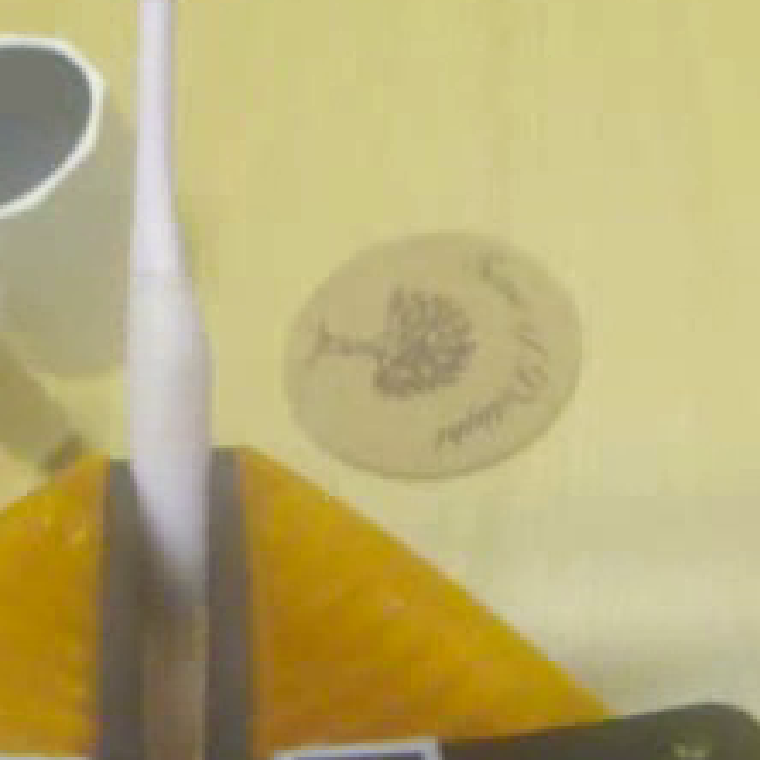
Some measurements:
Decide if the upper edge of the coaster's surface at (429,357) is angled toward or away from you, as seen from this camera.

Away.

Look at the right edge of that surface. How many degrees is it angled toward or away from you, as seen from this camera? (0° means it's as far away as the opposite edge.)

4° toward.

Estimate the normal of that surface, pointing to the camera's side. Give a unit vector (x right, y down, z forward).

[-0.10, -0.37, -0.93]

